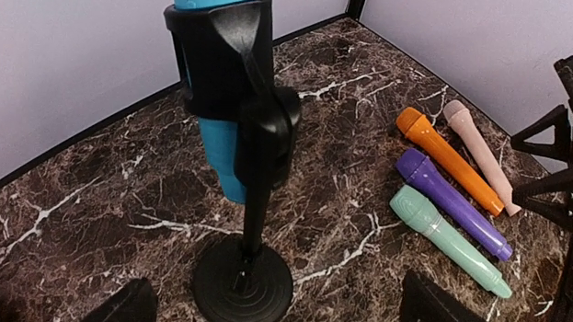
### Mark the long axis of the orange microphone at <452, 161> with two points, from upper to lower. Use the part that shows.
<401, 113> and <500, 212>

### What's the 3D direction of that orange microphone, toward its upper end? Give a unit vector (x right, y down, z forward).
(-0.66, -0.70, 0.26)

